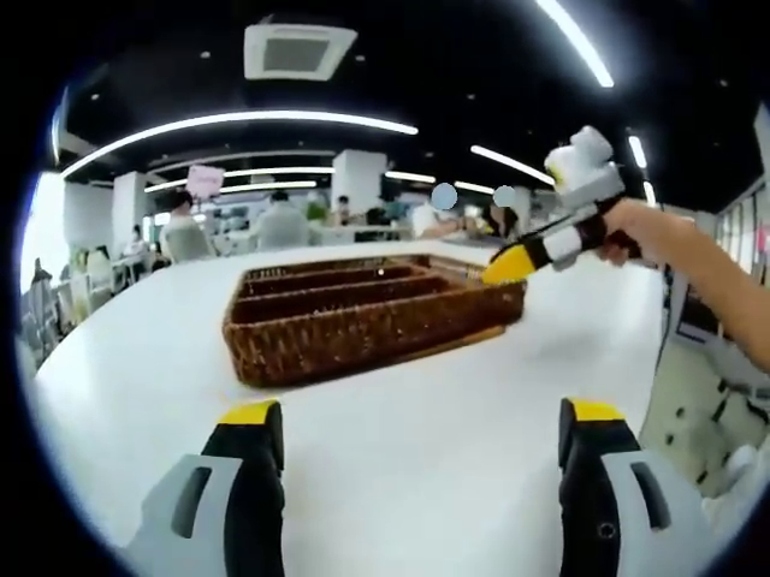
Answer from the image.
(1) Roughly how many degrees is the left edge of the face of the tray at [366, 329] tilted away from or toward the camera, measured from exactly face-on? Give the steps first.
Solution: Normal (right, down, forward): x=0.44, y=0.16, z=-0.88
Result: Toward by 23 deg
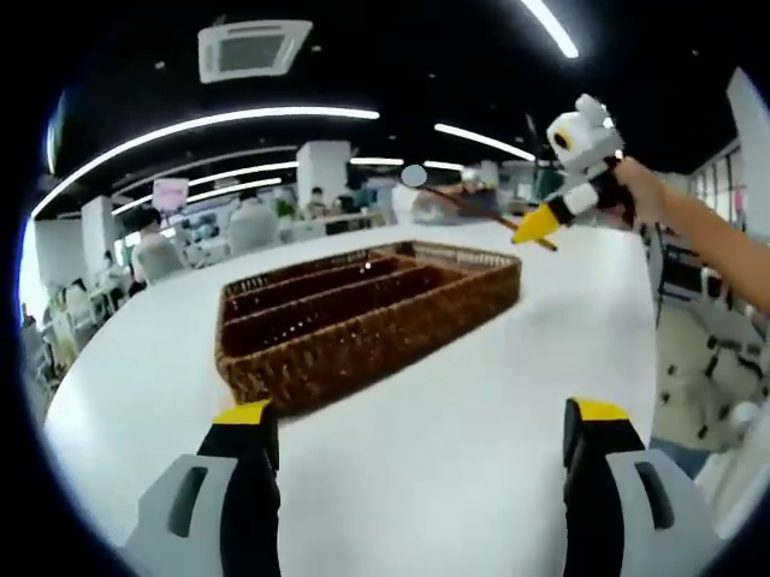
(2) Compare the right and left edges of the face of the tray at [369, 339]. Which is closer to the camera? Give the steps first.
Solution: Normal (right, down, forward): x=0.54, y=0.15, z=-0.83
Result: Left
